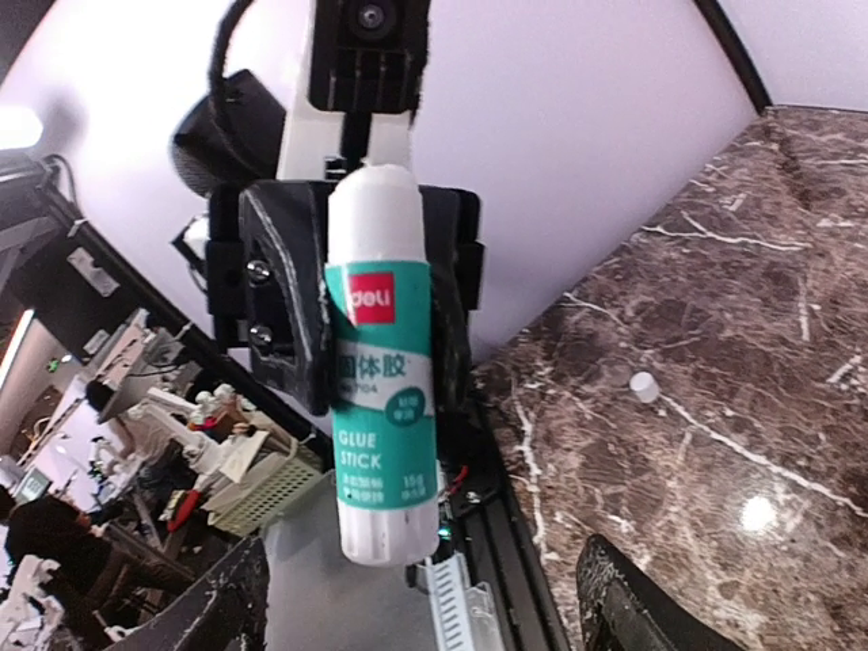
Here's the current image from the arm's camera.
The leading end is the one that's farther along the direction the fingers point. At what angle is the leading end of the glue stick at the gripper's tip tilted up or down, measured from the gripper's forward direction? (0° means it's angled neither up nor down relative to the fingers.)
Up by 66°
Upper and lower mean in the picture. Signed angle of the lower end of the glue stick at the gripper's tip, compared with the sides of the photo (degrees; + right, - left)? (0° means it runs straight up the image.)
2
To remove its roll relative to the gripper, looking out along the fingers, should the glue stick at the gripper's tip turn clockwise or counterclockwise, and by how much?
Turn it clockwise by 1°
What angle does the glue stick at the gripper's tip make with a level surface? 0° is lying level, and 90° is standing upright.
44°
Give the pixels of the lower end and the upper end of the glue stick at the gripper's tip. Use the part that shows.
(393, 565) and (379, 166)
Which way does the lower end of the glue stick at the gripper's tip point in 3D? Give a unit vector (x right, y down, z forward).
[0.03, 1.00, 0.03]
